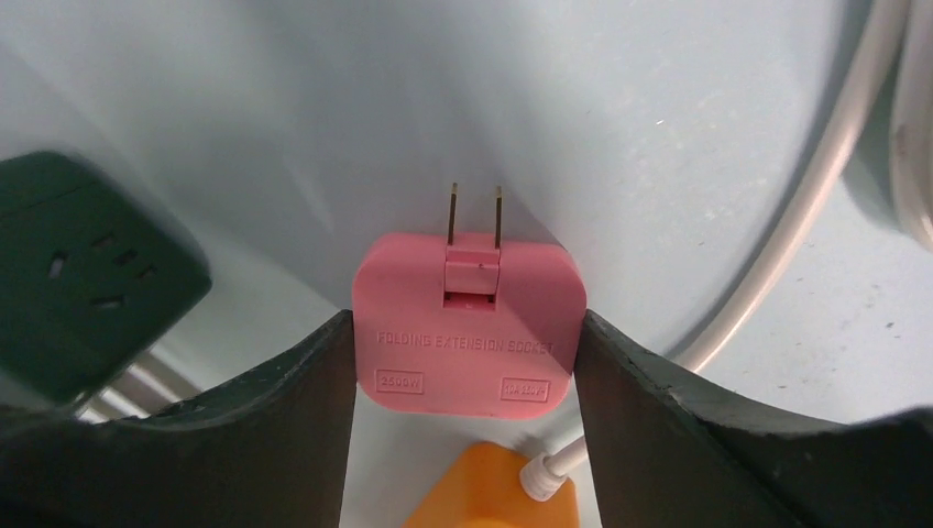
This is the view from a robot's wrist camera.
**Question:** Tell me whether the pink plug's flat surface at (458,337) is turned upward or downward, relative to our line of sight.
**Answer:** Down

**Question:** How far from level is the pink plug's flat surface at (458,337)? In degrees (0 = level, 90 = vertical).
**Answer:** 6°

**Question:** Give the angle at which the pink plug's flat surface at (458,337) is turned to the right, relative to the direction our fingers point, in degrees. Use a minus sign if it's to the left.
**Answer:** 1

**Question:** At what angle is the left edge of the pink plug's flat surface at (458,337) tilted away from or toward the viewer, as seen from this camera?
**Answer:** 1° away

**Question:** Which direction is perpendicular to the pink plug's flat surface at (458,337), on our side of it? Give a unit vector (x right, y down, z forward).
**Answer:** [0.00, 0.38, -0.93]

